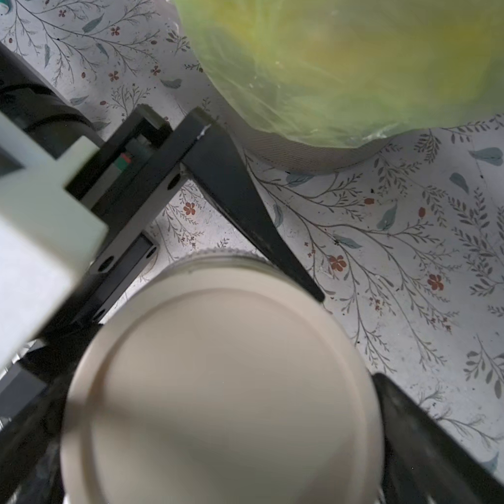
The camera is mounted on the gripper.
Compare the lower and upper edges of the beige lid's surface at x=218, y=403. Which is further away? the lower edge
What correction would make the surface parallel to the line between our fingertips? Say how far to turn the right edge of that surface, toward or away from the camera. turn it 1° away from the camera
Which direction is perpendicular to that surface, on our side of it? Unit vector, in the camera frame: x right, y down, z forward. [0.06, 0.10, -0.99]
